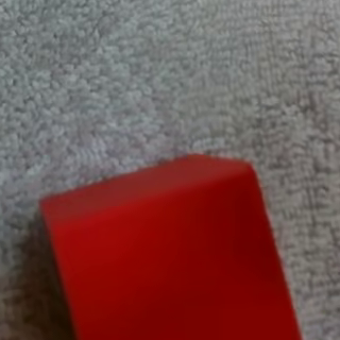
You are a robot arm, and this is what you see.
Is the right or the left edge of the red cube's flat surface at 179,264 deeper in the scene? the right edge
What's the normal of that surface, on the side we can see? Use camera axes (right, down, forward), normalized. (0.27, 0.06, -0.96)
